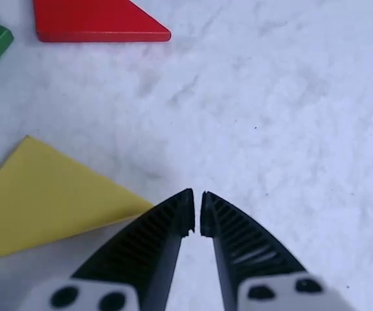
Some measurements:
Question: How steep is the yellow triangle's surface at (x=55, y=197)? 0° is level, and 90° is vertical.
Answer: 2 degrees.

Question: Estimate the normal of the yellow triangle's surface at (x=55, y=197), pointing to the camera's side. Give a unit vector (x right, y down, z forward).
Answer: x=0.22, y=-0.20, z=-0.96

